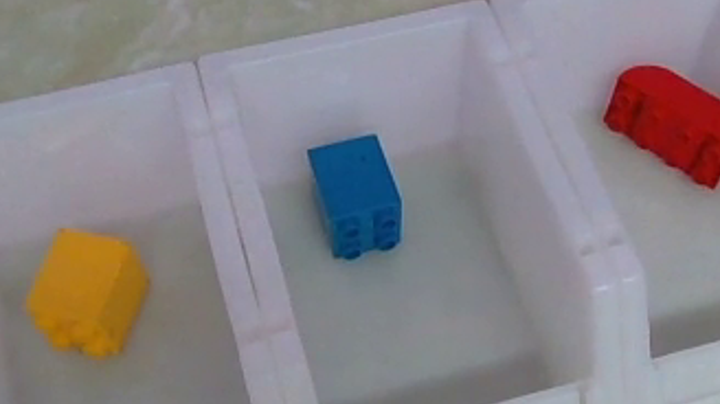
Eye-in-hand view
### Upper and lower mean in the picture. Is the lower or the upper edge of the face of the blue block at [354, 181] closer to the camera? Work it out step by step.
Normal (right, down, forward): (-0.03, -0.57, -0.82)
Result: The lower edge

